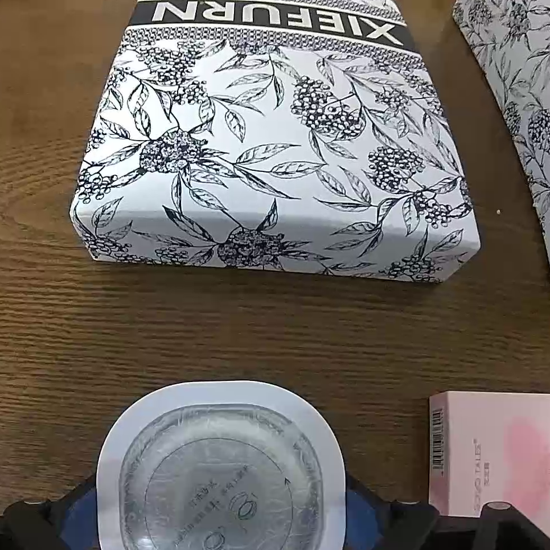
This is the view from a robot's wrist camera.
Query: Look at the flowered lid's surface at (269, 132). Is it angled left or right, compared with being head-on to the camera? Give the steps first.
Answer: Normal (right, down, forward): x=0.13, y=-0.40, z=-0.91
Result: Right.
